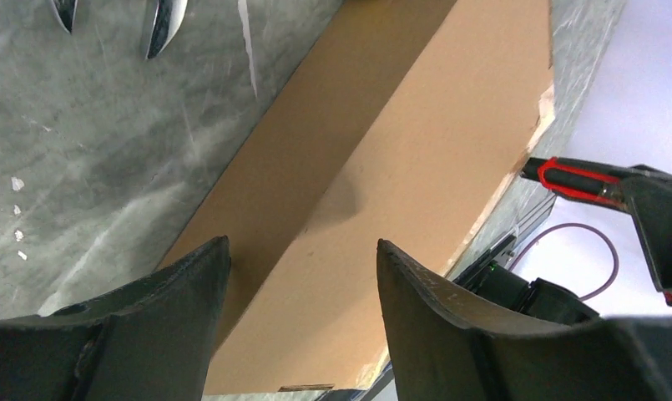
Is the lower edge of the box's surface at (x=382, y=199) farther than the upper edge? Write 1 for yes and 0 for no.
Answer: 1
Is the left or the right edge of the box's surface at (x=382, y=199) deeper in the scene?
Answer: the right edge
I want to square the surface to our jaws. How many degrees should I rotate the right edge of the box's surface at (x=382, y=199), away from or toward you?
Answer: turn it 40 degrees toward me
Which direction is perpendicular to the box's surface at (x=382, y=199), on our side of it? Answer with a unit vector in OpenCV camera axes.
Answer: x=0.67, y=0.42, z=-0.61
